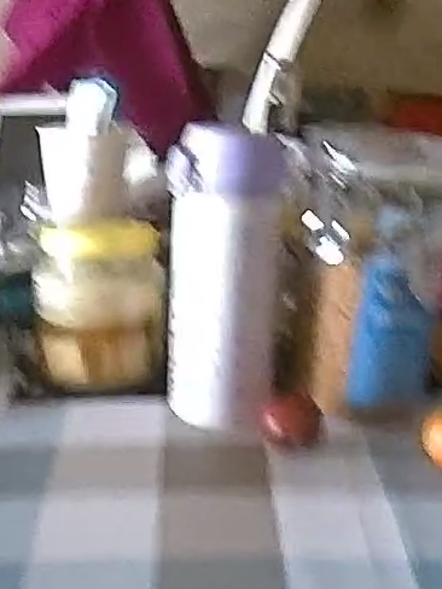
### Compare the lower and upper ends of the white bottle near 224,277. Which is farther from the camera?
the lower end

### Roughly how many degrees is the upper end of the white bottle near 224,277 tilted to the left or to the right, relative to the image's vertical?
4° to the right

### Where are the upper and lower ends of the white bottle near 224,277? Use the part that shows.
236,124 and 214,432

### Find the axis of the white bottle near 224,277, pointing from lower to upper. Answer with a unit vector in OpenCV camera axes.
[0.05, -0.96, -0.27]

